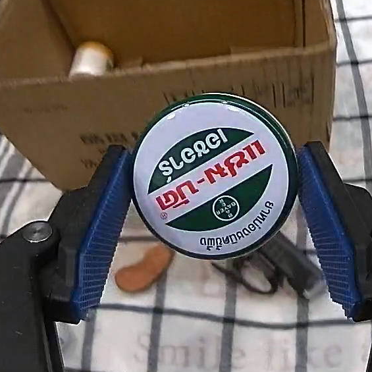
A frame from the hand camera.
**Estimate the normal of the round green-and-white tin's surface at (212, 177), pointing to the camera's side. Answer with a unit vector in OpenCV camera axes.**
[-0.18, 0.18, -0.97]

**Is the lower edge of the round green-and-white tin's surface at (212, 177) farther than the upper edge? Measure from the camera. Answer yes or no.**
yes

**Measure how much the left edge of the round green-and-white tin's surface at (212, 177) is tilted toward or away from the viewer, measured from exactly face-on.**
away by 7°

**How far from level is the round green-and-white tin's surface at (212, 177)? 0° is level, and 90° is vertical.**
34°

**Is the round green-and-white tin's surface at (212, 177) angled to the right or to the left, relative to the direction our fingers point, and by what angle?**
left by 7°

